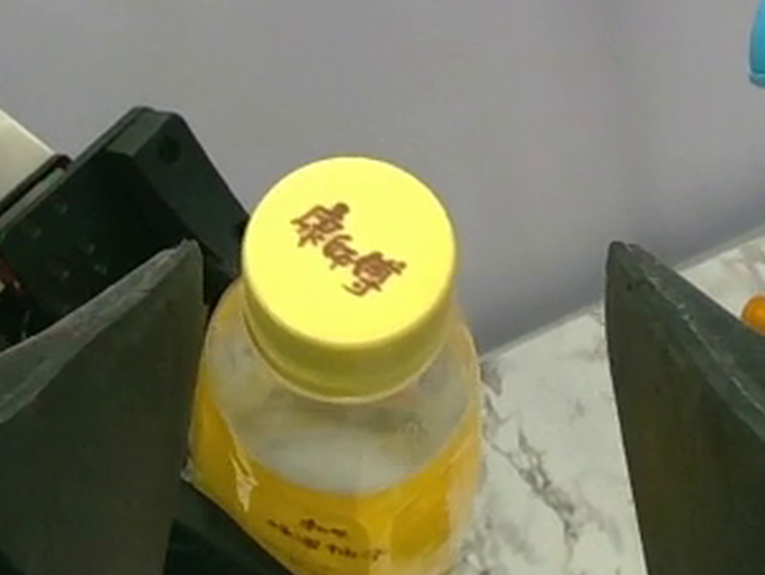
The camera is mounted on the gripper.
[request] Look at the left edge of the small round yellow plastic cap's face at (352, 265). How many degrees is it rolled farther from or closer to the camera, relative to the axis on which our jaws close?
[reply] farther from the camera by 1°
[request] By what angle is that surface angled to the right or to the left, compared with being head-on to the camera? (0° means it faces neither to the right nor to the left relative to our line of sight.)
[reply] to the left by 7°
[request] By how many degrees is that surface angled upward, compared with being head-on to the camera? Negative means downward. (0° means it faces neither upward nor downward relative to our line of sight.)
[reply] 26
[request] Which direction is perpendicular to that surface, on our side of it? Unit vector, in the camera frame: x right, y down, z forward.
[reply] (-0.09, -0.42, -0.90)
